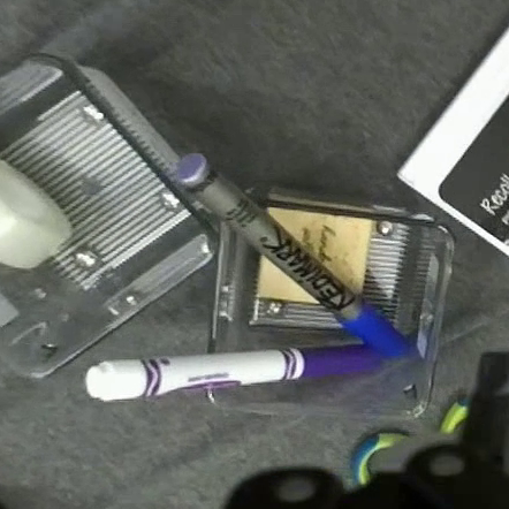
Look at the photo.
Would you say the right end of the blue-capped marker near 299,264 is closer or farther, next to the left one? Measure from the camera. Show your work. Ends: right 407,359; left 179,159
Axis, left to right (right, down, forward): x=0.57, y=0.51, z=0.65
Result: farther
